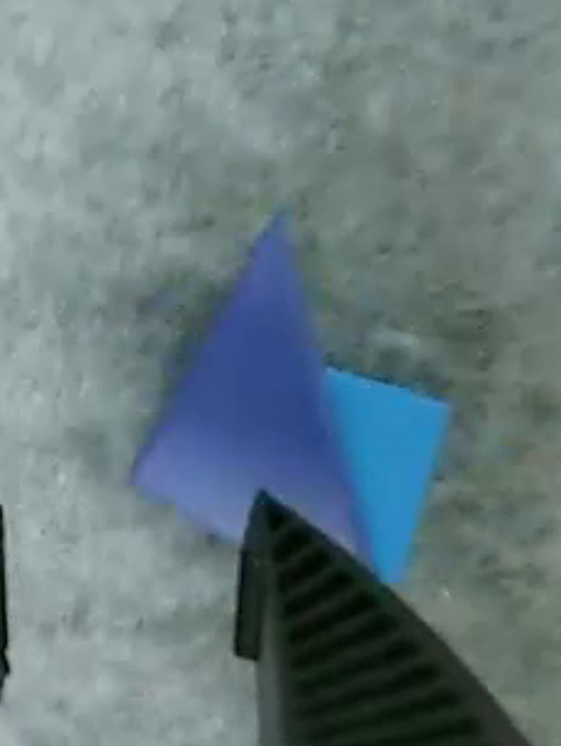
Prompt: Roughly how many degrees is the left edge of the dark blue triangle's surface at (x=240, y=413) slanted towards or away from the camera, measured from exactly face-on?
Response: 2 degrees towards

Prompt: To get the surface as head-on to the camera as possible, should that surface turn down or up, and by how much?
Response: turn it 7 degrees up

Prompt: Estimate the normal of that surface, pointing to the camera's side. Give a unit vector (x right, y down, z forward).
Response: (0.07, 0.09, -0.99)

